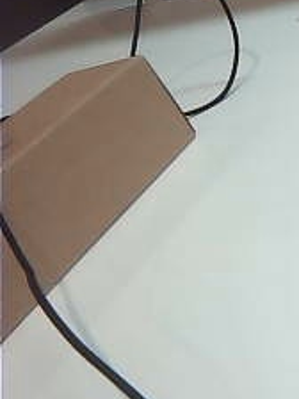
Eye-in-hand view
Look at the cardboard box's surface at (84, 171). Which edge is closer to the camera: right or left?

Left.

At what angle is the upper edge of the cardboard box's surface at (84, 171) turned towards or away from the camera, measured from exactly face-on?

Away by 11 degrees.

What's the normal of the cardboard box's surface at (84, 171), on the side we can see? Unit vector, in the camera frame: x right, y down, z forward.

x=0.72, y=-0.12, z=-0.69

